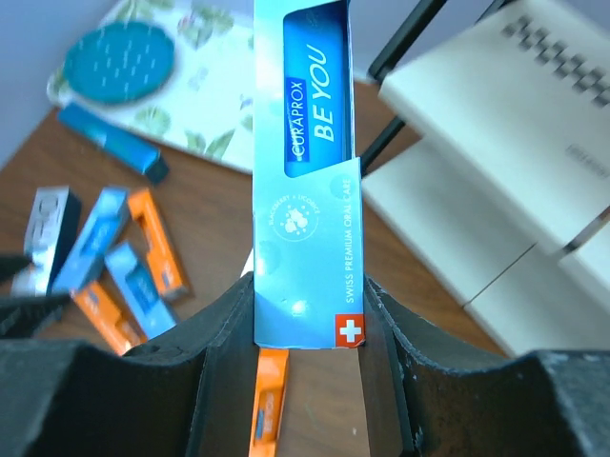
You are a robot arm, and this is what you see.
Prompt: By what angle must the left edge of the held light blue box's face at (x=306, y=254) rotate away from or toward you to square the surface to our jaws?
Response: Turn it toward me by 1 deg.

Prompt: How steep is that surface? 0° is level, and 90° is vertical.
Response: 15 deg.

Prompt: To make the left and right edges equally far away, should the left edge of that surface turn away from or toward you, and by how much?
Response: Turn it toward me by 2 deg.

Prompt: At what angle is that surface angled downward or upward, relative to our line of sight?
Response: Upward by 3 deg.

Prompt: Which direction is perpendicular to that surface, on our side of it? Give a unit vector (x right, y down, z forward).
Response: x=-0.04, y=-0.12, z=-0.99

